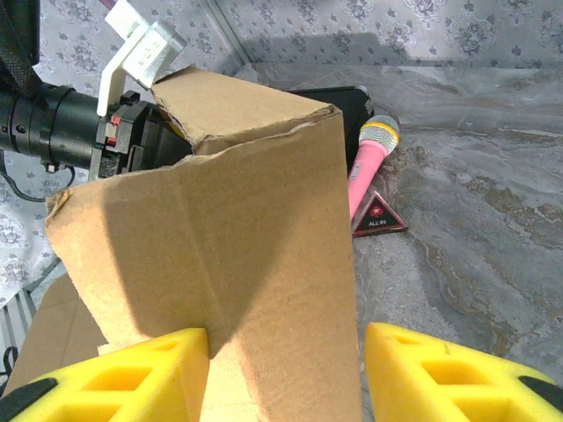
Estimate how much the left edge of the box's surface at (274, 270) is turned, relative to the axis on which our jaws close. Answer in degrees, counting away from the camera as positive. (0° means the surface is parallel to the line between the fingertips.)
-29
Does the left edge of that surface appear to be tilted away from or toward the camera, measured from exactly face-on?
toward the camera
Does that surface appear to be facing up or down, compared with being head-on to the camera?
down
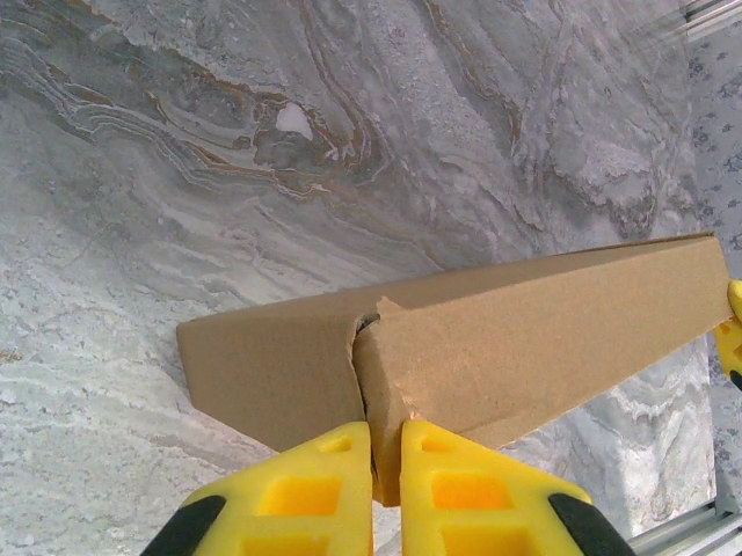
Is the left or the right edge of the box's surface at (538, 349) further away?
the right edge
